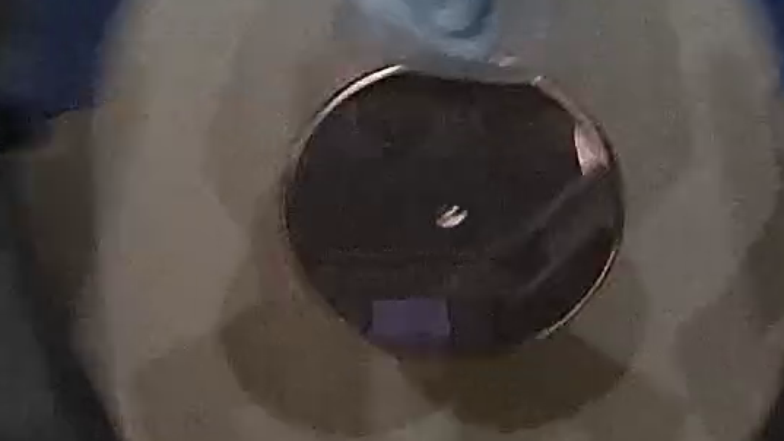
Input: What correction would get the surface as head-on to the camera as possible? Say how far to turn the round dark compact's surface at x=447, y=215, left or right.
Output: turn it 4 degrees left
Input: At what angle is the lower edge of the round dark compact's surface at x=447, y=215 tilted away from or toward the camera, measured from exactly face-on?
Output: 7 degrees away
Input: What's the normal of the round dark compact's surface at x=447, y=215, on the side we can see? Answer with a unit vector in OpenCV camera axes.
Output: (0.01, 0.13, -0.99)
